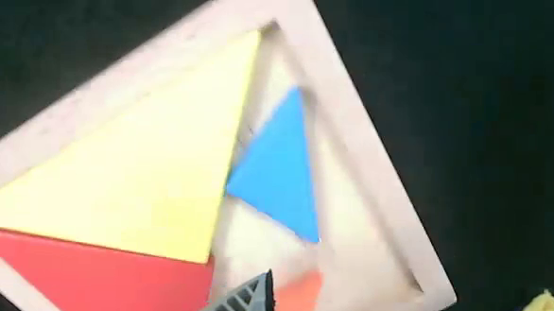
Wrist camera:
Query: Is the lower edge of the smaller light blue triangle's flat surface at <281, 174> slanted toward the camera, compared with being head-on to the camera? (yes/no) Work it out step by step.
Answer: Normal (right, down, forward): [0.09, 0.28, -0.96]
Result: No
